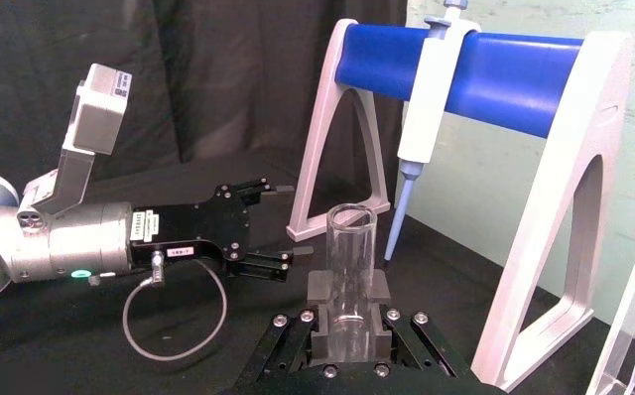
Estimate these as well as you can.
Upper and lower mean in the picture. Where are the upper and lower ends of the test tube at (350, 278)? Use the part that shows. (349, 203) and (351, 362)
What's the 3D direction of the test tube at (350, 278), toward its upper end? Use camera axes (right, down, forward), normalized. (-0.03, -0.94, -0.35)
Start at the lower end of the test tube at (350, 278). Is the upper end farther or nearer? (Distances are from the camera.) nearer
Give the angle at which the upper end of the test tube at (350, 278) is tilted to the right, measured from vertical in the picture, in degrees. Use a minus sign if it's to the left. -1
